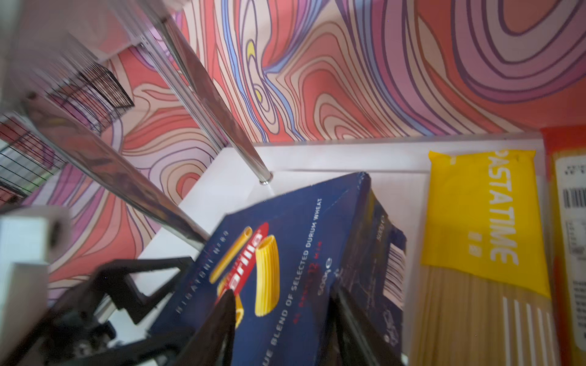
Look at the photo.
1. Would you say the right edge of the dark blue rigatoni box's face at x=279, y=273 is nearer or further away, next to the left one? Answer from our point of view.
Nearer.
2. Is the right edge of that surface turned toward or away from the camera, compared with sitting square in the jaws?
Toward the camera.
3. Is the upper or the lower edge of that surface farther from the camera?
The upper edge.
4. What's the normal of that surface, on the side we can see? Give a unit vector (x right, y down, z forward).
[-0.66, -0.63, -0.42]
